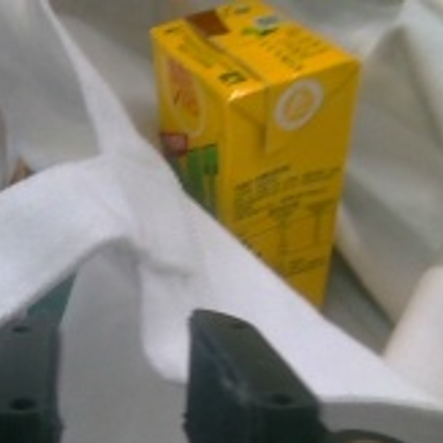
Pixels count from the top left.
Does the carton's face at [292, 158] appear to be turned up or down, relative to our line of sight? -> down
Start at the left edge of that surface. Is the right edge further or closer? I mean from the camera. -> further
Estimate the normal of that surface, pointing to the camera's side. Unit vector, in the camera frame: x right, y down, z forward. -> (0.45, 0.54, -0.72)
